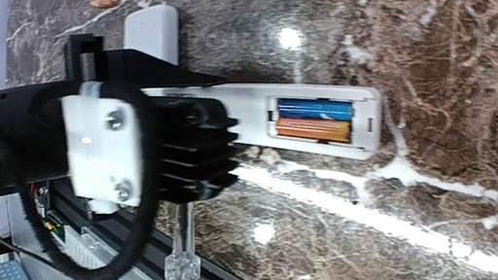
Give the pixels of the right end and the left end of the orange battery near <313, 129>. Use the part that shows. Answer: <350, 133> and <276, 125>
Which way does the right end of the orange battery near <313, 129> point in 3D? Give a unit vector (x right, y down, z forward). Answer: x=0.87, y=0.10, z=-0.48
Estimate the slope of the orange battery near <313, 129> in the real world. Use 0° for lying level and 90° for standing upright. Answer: 5 degrees
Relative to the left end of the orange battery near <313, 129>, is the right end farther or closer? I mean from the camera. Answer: Closer
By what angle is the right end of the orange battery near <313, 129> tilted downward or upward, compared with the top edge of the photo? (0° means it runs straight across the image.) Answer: 6 degrees downward
